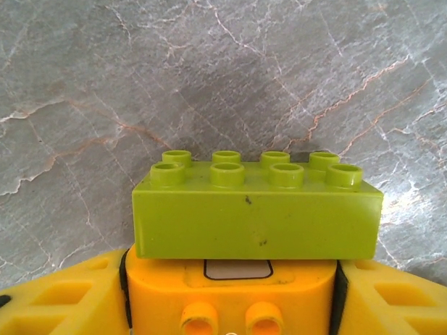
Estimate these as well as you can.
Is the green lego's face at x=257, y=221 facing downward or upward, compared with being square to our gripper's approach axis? Upward
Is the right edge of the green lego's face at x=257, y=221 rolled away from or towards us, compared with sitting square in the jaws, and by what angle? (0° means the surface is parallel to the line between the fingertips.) Away from us by 1 degree
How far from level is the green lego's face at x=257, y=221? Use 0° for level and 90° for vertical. 3 degrees
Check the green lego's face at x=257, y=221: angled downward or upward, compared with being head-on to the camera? Downward
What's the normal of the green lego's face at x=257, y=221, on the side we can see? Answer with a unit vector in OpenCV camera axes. [-0.01, 0.22, -0.98]
